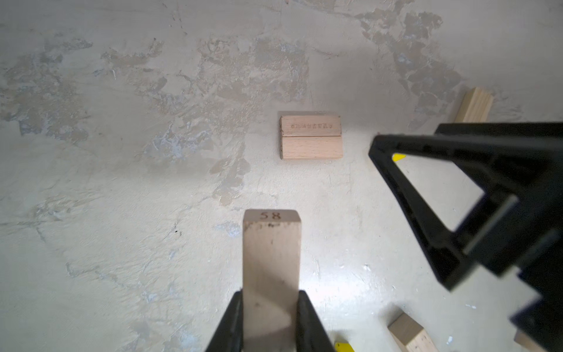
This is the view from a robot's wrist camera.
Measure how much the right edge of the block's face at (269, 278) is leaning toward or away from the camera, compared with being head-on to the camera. 3 degrees away
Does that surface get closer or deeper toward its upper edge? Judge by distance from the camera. closer
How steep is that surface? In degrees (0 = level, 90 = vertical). 11 degrees
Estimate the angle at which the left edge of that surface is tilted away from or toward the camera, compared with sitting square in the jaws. 2 degrees toward
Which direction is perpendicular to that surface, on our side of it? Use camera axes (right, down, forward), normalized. x=0.10, y=0.12, z=-0.99
